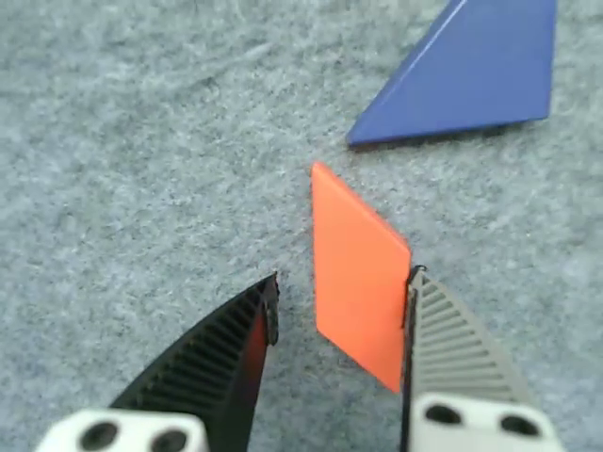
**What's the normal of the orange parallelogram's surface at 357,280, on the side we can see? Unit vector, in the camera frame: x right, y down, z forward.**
x=-0.07, y=0.38, z=-0.92

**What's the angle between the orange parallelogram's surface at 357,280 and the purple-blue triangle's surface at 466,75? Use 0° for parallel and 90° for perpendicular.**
2°

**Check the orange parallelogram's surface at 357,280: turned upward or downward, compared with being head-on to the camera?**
downward

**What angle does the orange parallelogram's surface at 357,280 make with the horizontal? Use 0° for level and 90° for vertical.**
2°

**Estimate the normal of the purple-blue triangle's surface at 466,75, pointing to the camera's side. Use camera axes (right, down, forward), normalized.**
x=-0.04, y=0.37, z=-0.93

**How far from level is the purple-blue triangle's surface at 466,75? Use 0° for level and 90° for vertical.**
0°

